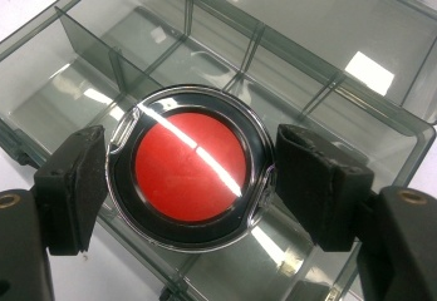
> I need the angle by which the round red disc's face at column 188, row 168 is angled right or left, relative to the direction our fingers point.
left by 5 degrees
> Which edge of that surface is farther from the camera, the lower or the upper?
upper
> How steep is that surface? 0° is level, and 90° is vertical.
9 degrees
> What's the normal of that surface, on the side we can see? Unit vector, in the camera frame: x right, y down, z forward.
[0.10, -0.22, -0.97]
